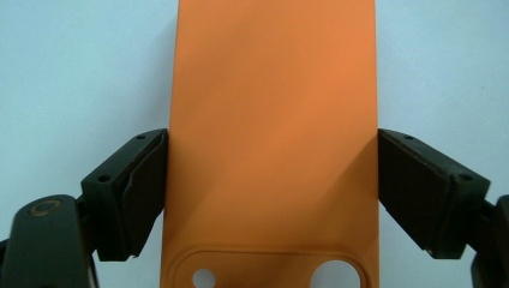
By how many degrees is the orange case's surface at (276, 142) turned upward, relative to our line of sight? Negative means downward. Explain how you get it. Normal (right, down, forward): x=0.03, y=-0.11, z=-0.99
Result: 7
